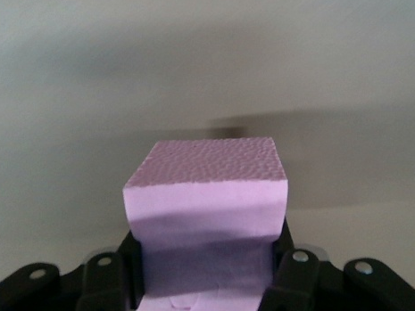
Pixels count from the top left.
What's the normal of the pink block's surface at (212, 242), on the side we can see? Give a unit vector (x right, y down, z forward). [-0.08, 0.33, -0.94]
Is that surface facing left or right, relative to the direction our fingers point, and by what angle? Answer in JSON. {"direction": "left", "degrees": 1}
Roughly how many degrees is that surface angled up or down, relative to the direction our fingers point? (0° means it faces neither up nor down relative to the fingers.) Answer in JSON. {"direction": "down", "degrees": 4}
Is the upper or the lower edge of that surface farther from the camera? Lower.
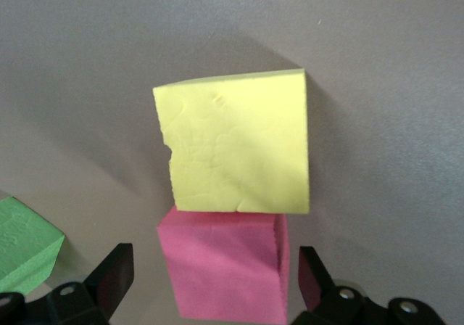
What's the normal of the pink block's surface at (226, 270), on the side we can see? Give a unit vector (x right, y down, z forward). [-0.23, 0.33, -0.92]
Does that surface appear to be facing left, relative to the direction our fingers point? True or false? True.
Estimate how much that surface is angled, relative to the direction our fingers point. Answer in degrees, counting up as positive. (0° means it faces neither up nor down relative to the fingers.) -12
